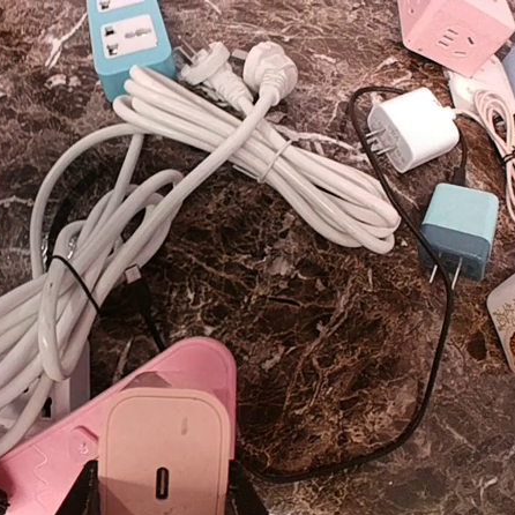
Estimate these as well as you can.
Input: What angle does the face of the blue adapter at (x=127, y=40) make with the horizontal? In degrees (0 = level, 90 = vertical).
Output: 1°
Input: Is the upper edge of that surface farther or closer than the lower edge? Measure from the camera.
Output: farther
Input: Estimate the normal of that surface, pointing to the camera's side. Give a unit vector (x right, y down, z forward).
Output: x=0.08, y=-0.25, z=-0.97
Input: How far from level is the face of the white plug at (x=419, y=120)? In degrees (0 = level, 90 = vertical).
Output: 2°
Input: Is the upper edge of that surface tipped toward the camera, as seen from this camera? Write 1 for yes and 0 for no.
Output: 0
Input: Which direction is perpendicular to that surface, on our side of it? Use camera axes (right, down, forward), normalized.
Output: x=0.06, y=-0.23, z=-0.97
